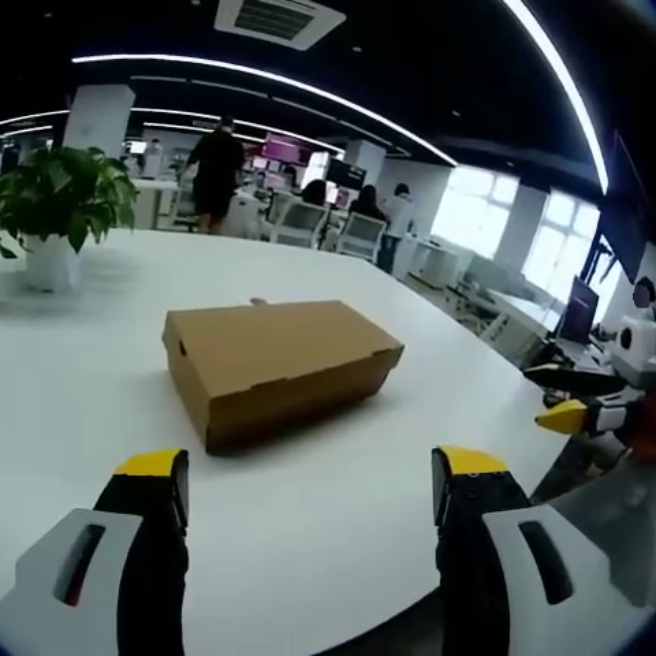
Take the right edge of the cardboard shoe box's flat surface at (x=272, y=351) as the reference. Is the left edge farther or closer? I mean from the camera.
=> closer
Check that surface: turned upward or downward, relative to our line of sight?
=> up
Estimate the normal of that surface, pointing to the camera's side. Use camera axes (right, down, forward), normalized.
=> x=0.28, y=-0.85, z=-0.44
